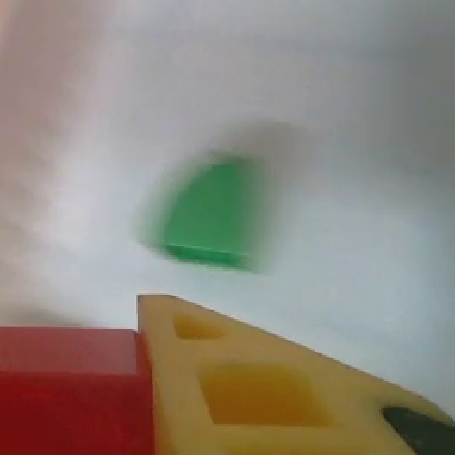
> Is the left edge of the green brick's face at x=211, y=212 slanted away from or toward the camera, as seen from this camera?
Away from the camera.
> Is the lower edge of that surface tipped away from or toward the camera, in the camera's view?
Toward the camera.
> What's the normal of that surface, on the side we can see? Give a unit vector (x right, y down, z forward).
(-0.12, -0.22, -0.97)
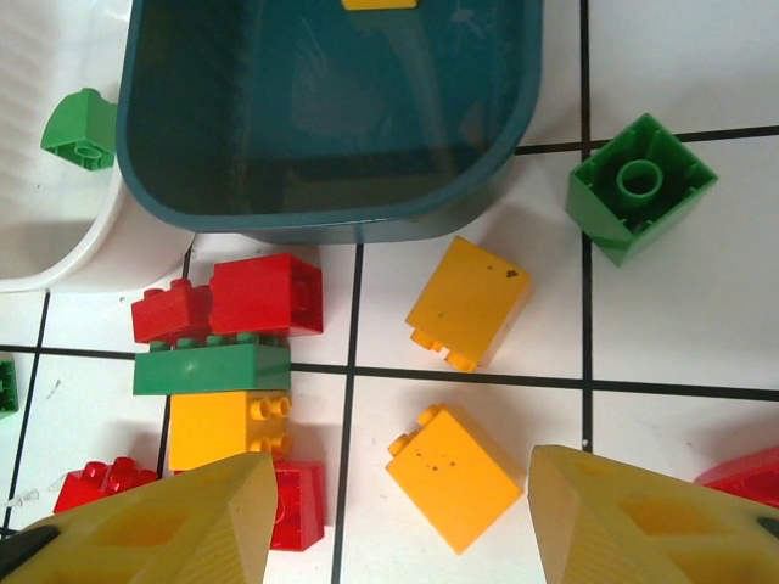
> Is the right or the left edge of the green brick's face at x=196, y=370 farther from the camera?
The left edge.
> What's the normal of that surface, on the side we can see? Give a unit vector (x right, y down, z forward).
(-0.31, -0.19, -0.93)
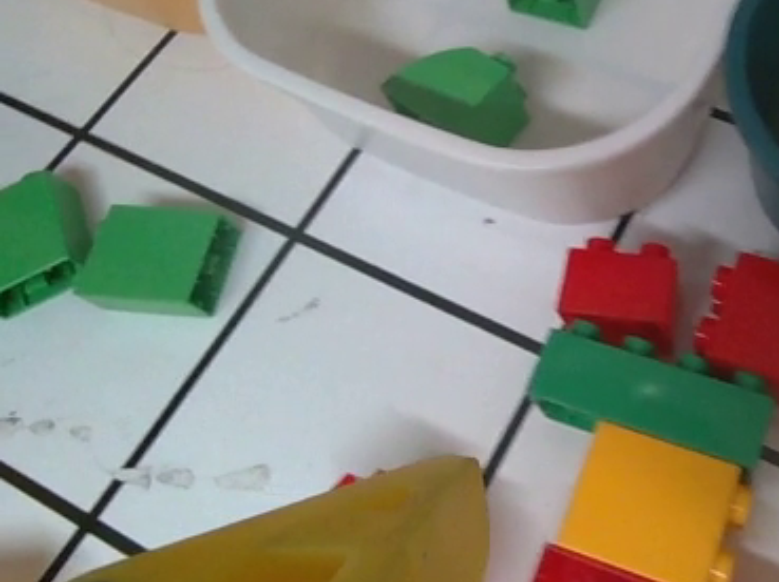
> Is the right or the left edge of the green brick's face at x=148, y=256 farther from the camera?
The left edge.
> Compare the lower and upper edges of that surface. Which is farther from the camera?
The upper edge.
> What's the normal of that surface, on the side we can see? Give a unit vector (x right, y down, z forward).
(-0.35, -0.35, -0.87)
